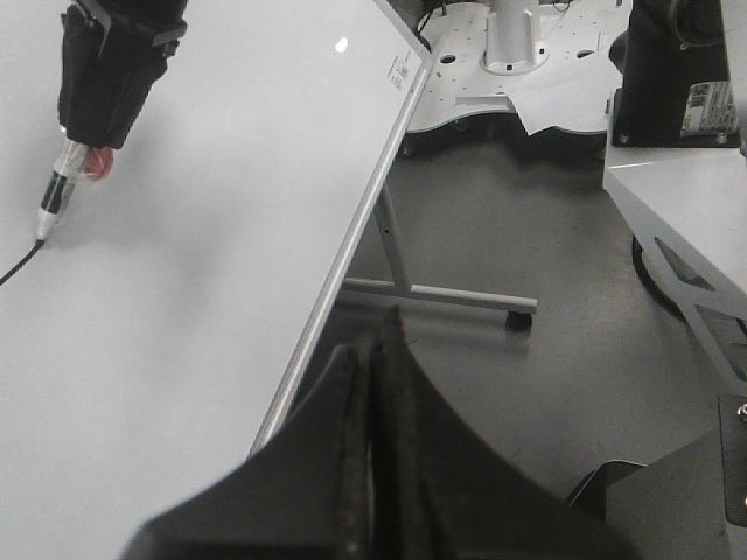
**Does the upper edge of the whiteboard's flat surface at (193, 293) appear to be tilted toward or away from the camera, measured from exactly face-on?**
Away.

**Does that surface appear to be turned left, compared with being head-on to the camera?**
No.

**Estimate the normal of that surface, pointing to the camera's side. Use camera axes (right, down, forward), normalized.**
[0.70, -0.21, -0.69]

